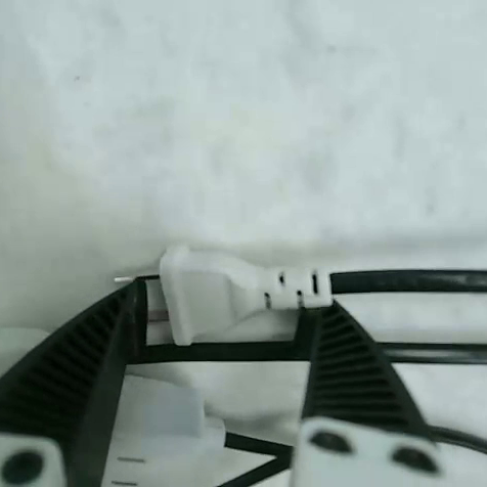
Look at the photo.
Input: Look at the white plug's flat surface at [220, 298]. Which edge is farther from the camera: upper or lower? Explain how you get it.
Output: Normal (right, down, forward): x=0.02, y=0.43, z=-0.90
Result: lower
